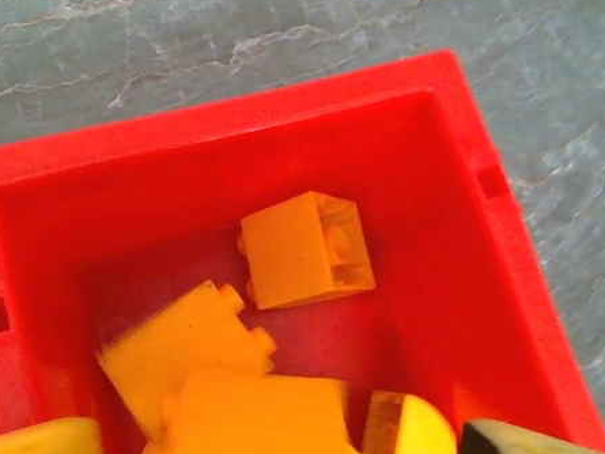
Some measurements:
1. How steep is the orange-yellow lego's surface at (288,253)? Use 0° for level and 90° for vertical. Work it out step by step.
Normal (right, down, forward): [-0.47, 0.05, -0.88]
Up: [0.18, -0.24, -0.95]
Result: 42 degrees
